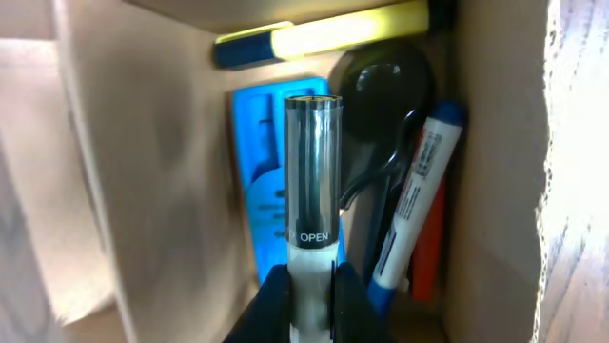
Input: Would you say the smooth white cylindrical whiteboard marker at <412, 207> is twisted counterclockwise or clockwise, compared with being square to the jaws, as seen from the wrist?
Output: CW.
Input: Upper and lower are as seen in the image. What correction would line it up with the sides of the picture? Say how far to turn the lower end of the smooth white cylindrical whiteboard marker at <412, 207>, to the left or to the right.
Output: Turn it right by 21 deg.
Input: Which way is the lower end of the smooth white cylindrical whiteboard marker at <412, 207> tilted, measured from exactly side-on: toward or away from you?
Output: Away.
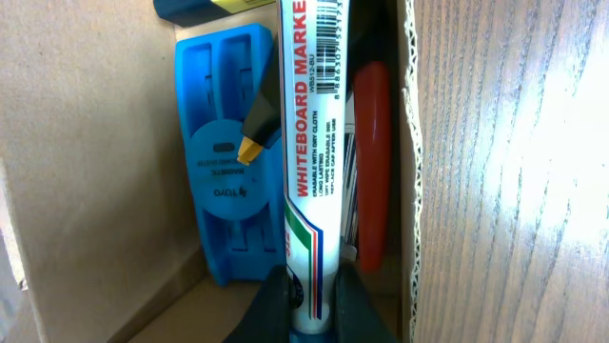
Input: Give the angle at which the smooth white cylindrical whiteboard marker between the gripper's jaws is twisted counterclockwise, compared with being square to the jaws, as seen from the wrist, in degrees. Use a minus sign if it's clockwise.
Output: 1
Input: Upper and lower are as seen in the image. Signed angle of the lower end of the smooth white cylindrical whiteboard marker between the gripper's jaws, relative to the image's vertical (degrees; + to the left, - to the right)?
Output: 0
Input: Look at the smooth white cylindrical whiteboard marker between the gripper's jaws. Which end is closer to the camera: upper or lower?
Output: Upper.
